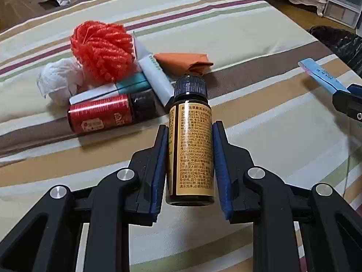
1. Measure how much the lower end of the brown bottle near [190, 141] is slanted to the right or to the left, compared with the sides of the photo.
0°.
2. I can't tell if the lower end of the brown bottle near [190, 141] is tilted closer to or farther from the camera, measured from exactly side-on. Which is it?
Closer.
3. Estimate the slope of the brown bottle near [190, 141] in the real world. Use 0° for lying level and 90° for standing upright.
8°.
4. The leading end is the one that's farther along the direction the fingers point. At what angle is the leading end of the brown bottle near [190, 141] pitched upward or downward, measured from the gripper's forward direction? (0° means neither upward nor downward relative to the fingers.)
36° up.
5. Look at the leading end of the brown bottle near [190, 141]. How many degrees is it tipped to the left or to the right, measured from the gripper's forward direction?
1° right.
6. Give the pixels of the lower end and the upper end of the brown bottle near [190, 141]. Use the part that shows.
[189, 205] and [190, 75]
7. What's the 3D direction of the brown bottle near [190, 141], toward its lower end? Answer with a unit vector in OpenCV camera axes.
x=-0.03, y=0.92, z=-0.39
